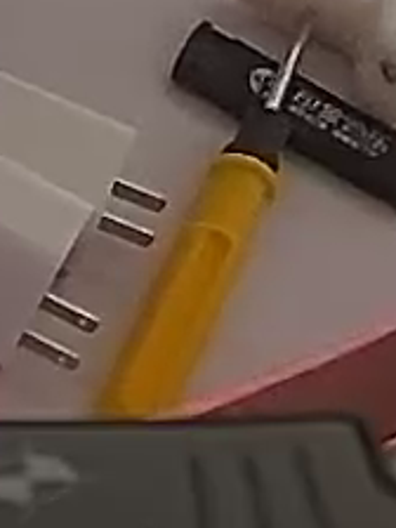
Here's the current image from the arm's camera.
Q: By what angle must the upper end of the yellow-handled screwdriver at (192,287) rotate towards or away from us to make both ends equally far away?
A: Turn it 35 degrees towards us
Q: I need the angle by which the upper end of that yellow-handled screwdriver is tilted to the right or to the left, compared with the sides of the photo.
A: 26 degrees right
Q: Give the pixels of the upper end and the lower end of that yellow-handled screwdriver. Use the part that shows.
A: (258,146) and (124,426)
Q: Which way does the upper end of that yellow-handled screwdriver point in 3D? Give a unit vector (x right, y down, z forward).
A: x=0.34, y=-0.74, z=0.58
